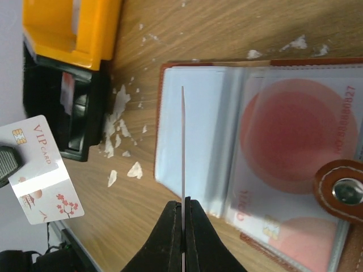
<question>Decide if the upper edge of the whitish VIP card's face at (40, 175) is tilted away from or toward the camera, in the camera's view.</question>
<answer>Toward the camera.</answer>
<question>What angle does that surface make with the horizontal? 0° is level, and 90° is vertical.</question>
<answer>45 degrees.</answer>
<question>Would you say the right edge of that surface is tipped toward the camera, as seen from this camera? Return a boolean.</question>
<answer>True</answer>
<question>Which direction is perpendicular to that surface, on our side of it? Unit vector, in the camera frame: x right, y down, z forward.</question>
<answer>x=-0.10, y=0.24, z=-0.96</answer>
